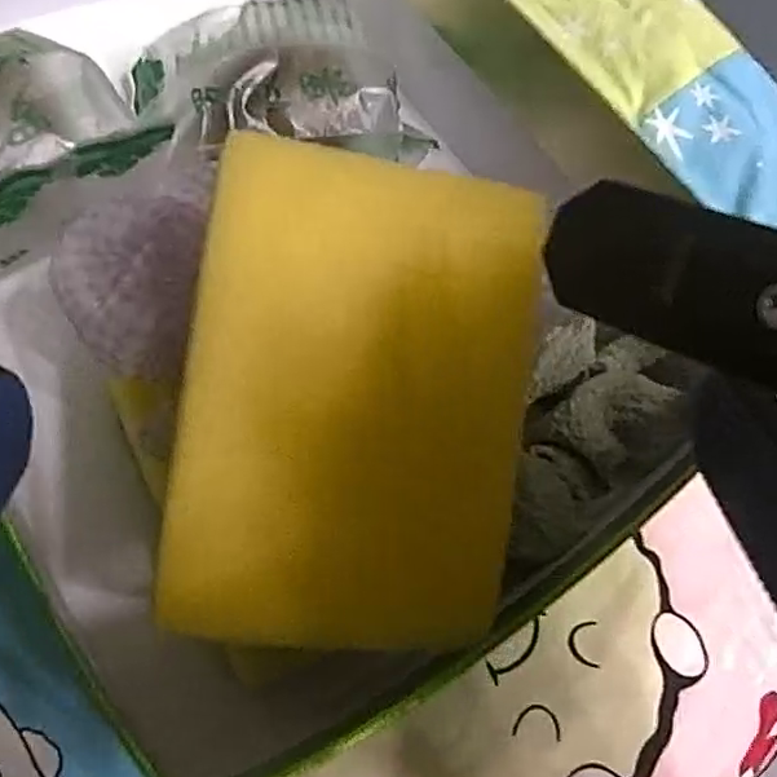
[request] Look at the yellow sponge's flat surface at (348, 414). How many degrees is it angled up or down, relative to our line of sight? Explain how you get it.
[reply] Normal (right, down, forward): (0.29, 0.04, -0.96)
Result: Down by 4 deg.
